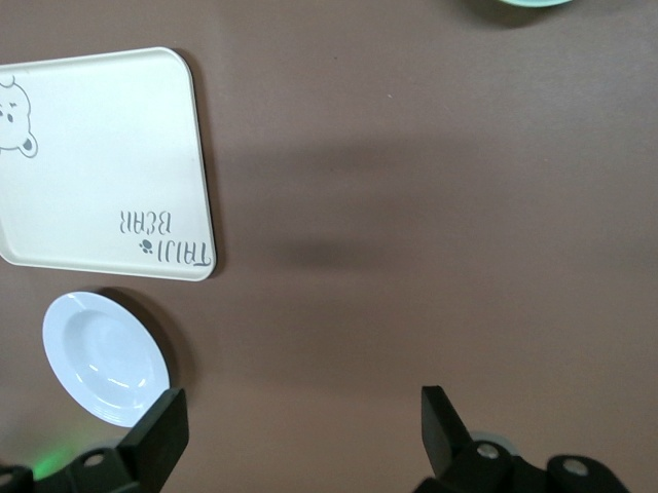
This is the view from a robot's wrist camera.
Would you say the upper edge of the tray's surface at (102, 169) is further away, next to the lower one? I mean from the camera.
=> no
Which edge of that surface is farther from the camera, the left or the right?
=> left
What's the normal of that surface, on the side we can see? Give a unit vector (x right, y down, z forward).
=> x=-0.30, y=0.31, z=-0.90
